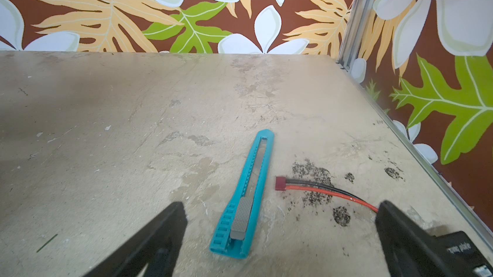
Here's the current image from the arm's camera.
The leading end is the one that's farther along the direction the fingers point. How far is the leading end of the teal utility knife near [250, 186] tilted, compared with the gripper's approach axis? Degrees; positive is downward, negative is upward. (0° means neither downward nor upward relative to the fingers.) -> -5
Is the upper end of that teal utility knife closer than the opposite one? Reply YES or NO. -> NO
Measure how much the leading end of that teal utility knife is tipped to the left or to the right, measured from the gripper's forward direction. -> 9 degrees right
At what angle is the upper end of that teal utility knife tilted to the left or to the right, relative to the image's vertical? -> 17 degrees right
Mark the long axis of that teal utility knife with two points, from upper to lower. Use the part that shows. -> [268, 129] and [228, 258]
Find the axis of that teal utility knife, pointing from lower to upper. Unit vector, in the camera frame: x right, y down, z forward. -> x=0.29, y=-0.65, z=0.70
